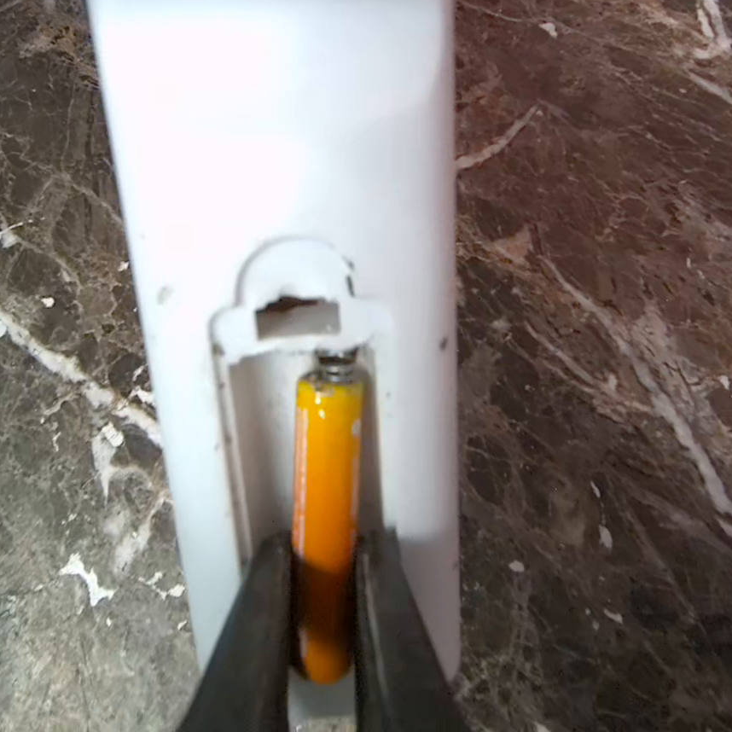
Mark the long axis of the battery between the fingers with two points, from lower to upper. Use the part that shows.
x=319, y=682 and x=330, y=349
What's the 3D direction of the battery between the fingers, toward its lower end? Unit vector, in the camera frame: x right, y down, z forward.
x=-0.05, y=0.93, z=0.36
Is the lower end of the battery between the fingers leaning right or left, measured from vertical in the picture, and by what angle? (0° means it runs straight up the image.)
2 degrees left
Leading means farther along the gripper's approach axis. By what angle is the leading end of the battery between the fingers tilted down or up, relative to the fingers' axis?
73 degrees up
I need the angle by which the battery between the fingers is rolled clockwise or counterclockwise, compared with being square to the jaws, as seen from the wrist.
2 degrees clockwise
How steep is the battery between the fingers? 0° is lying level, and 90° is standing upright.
33 degrees
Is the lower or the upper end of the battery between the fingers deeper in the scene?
the lower end
